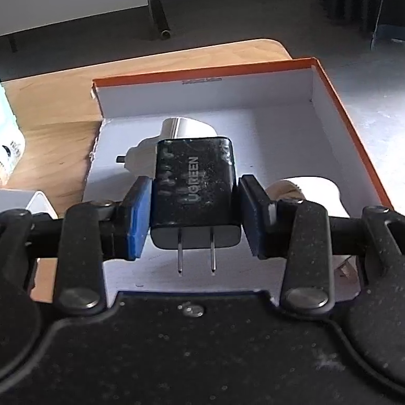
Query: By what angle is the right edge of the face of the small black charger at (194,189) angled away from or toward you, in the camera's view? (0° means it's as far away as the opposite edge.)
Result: 2° toward
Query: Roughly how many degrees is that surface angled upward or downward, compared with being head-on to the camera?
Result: 34° up
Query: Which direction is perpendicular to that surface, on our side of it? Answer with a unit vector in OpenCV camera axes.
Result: x=-0.01, y=-0.53, z=-0.84
